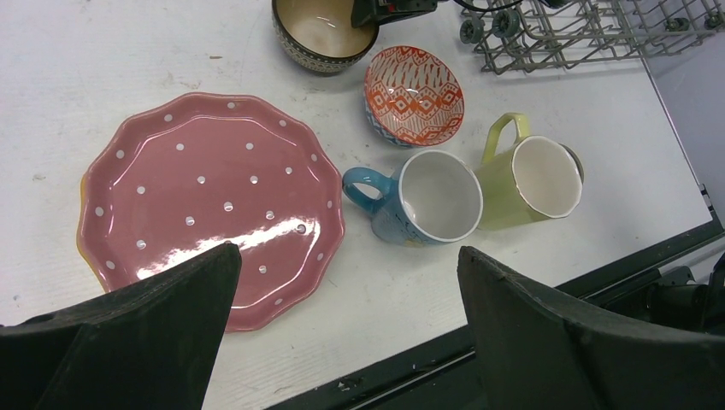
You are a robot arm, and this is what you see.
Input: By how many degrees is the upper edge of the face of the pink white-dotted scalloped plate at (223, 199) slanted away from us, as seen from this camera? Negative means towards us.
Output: 15
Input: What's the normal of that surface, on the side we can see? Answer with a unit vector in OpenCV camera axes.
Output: (0.27, -0.24, -0.93)
